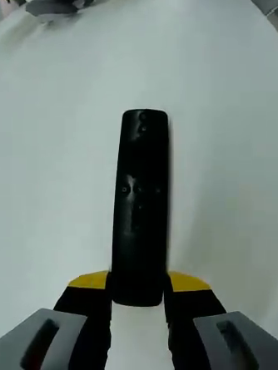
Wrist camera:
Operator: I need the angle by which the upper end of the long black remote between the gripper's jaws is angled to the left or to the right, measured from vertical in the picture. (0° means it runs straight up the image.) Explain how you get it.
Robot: Ends: upper column 147, row 109; lower column 136, row 306
Result: 3° to the right
